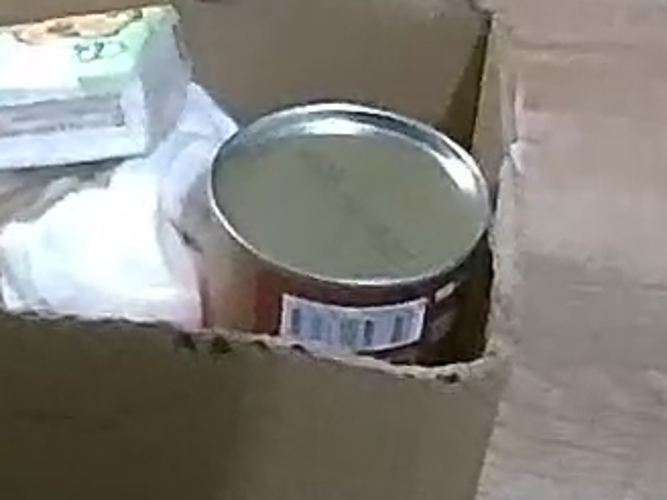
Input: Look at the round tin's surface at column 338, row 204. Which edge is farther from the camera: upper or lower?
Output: Upper
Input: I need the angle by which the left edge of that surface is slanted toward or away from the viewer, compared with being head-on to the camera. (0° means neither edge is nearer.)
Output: 6 degrees toward
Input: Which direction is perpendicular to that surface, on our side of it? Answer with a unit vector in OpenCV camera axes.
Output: (0.07, -0.71, -0.71)
